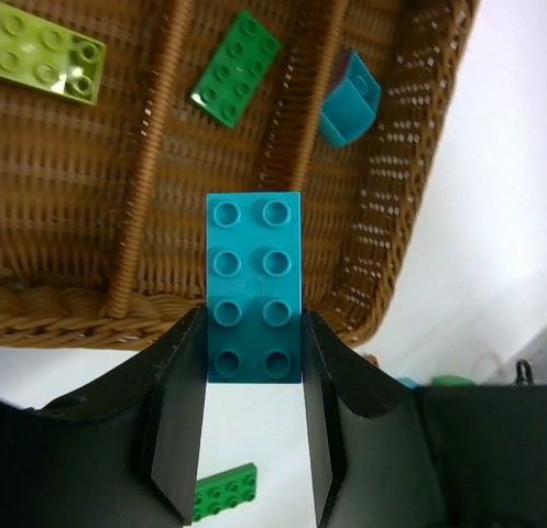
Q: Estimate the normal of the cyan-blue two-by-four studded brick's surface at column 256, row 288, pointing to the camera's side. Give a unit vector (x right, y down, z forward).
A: [-0.02, -0.04, -1.00]
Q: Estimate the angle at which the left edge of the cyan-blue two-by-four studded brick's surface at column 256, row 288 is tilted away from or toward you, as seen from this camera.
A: 3° away
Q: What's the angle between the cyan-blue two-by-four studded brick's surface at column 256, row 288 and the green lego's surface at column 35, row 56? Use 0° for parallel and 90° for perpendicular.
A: 39°
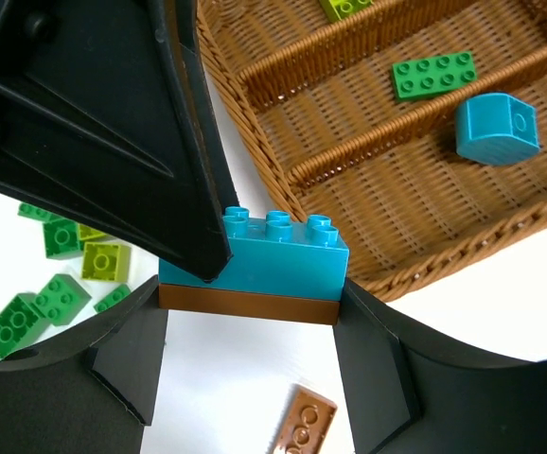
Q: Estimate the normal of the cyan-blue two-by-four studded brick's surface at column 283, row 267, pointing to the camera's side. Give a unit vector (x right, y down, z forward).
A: [0.03, 0.29, -0.96]
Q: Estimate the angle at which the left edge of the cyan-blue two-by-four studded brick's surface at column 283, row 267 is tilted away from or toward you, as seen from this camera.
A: 4° toward
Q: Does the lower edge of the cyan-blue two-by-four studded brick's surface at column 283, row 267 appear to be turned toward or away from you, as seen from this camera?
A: Away
